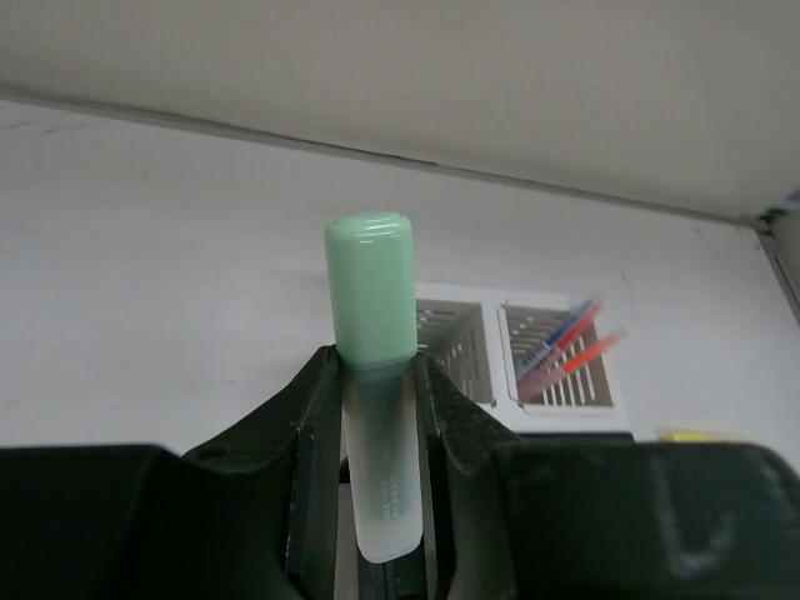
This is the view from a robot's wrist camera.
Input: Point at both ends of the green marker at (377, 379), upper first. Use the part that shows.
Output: (364, 213) and (391, 561)
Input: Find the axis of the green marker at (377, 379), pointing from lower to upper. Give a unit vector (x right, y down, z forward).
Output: (-0.05, -0.95, -0.32)
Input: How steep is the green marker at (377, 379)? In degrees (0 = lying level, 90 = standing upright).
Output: 44 degrees
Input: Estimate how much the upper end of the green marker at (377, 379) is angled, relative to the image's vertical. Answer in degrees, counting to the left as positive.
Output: 4
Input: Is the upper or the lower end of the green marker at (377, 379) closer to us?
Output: the upper end
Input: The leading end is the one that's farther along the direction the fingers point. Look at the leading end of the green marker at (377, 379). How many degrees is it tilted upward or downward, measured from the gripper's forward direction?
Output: 58 degrees upward
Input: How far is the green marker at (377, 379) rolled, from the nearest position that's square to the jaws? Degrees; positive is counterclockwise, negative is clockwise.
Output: 3
